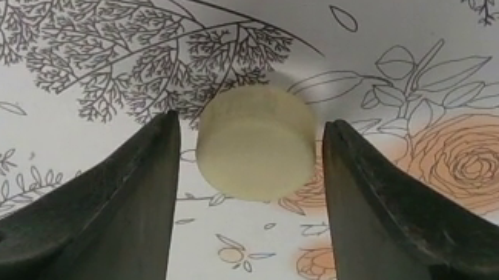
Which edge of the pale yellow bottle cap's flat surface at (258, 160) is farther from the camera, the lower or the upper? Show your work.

Normal (right, down, forward): [-0.10, 0.65, -0.76]
Result: the lower edge

